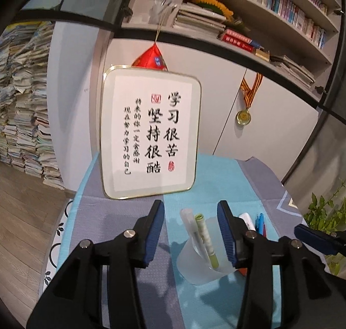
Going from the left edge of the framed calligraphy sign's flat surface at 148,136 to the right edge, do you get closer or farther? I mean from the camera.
Farther
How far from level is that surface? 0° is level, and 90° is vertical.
64 degrees
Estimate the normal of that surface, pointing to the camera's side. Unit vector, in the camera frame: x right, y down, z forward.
[0.39, 0.24, -0.89]
